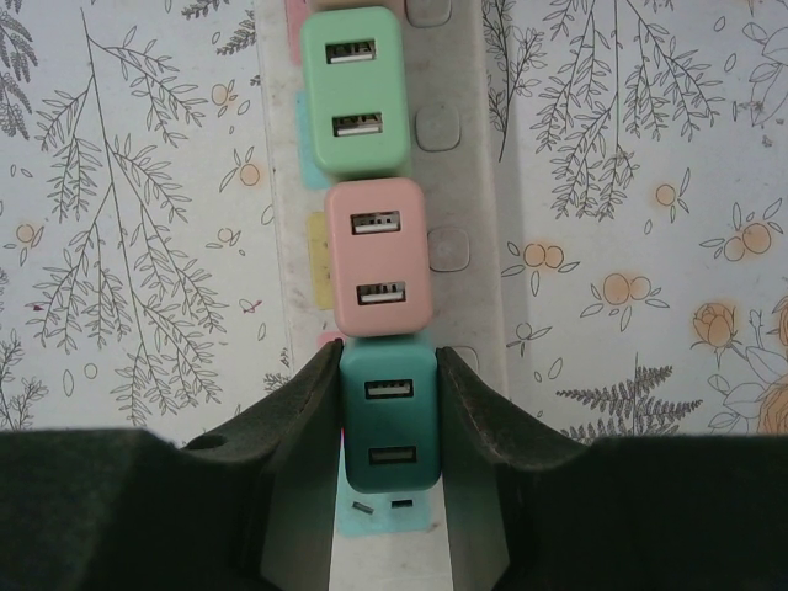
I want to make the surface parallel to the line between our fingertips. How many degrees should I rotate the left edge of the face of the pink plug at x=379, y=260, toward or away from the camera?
turn it away from the camera by 4°
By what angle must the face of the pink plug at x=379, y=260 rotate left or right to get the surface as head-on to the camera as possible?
turn it left by 1°
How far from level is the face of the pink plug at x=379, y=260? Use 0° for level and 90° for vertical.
4°
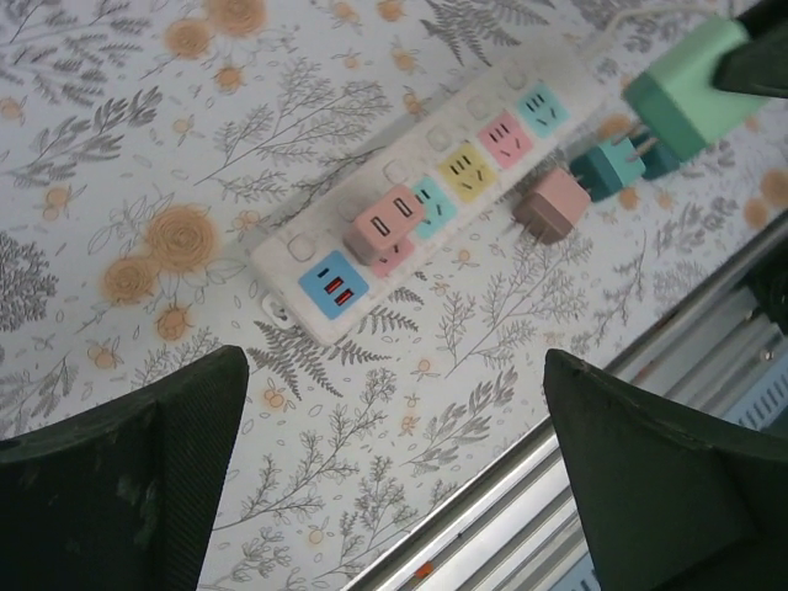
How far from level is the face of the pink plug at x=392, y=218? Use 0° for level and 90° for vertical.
1°
